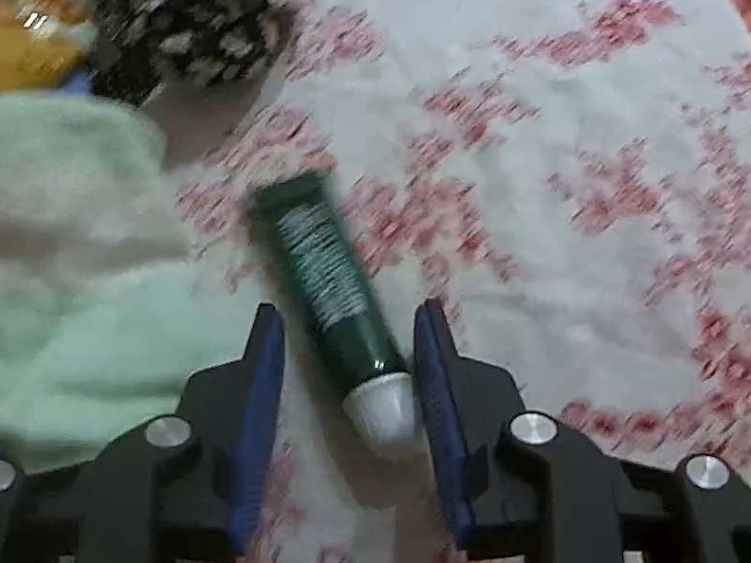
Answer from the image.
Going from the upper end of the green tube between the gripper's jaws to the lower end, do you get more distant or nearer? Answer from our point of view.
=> nearer
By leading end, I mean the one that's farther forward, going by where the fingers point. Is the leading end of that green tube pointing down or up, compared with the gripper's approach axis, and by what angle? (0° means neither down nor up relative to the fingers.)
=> 33° up
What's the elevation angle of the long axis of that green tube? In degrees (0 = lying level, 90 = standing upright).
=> 2°
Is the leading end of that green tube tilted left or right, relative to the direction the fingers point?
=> left
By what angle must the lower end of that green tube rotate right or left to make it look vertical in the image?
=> turn it 23° left
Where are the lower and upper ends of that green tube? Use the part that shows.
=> (x=404, y=459) and (x=283, y=177)
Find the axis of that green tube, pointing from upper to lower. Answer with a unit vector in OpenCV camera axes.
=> (0.38, 0.78, -0.49)
